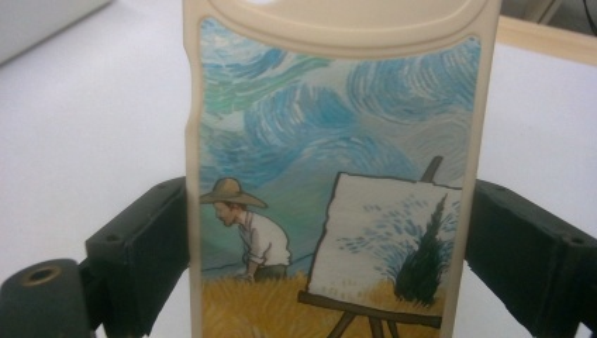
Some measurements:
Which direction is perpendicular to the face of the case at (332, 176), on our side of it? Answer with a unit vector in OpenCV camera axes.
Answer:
(-0.01, 0.21, -0.98)
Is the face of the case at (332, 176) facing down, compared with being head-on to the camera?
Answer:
Yes
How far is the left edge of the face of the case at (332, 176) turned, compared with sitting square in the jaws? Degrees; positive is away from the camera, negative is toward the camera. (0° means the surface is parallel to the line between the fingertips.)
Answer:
1
